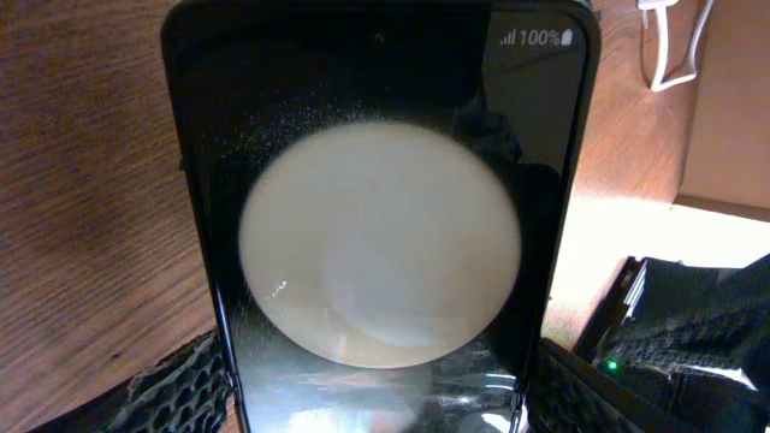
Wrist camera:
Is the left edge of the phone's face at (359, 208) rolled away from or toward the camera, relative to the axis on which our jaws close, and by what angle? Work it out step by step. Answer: Normal (right, down, forward): [0.01, 0.33, -0.94]
Line between the fingertips: [1.00, 0.01, 0.00]
Result: toward by 1 degree
